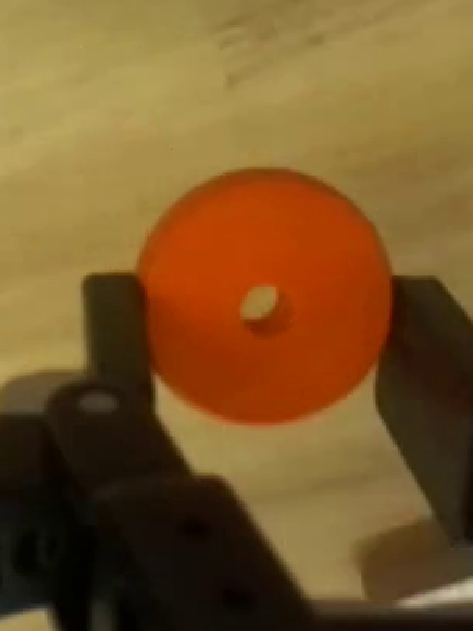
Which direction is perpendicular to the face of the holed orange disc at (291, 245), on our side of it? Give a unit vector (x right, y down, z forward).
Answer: [0.09, 0.14, -0.99]
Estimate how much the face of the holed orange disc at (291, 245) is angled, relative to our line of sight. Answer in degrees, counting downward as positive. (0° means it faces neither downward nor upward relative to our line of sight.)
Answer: 5
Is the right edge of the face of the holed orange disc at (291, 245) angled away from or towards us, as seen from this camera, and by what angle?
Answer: Away by 8 degrees
